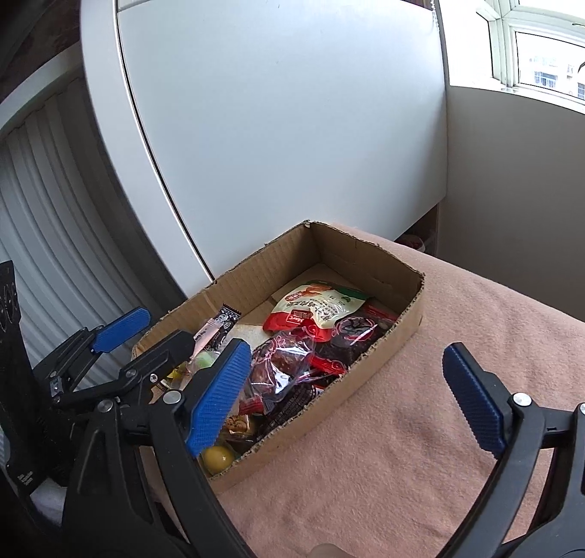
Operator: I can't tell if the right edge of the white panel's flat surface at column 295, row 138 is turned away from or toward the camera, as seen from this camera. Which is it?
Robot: Away from the camera
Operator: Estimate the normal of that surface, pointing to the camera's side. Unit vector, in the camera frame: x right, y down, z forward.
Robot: x=0.58, y=0.40, z=-0.71
